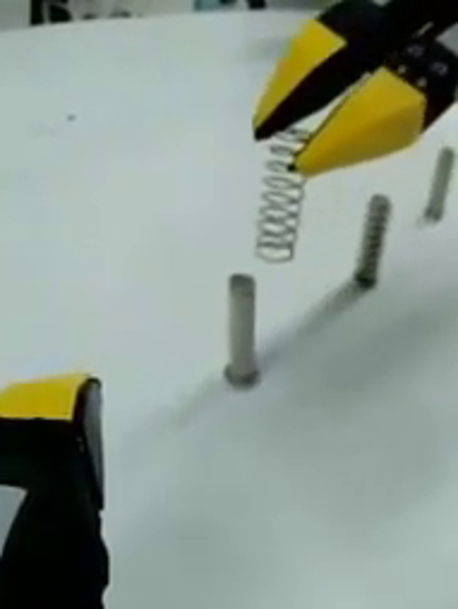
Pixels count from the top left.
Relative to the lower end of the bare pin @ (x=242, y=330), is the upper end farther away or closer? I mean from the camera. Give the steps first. Ends: upper (x=243, y=274); lower (x=242, y=387)
Axis, lower to upper (right, down, forward): [0.01, -0.76, -0.65]
Result: Closer.
